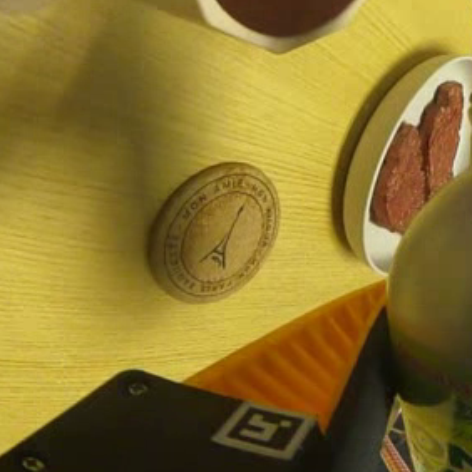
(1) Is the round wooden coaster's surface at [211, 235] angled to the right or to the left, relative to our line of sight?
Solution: to the right
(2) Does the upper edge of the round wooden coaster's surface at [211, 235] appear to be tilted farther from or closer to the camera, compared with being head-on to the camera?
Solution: closer to the camera
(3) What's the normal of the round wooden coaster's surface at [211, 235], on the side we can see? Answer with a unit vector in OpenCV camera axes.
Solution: [0.66, 0.35, -0.67]
